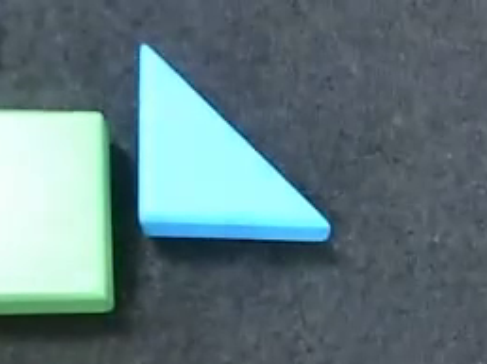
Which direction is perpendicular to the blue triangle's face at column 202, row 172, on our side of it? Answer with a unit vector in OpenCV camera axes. (0.02, -0.42, -0.91)
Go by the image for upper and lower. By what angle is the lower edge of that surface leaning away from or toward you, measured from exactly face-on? 25 degrees toward me.
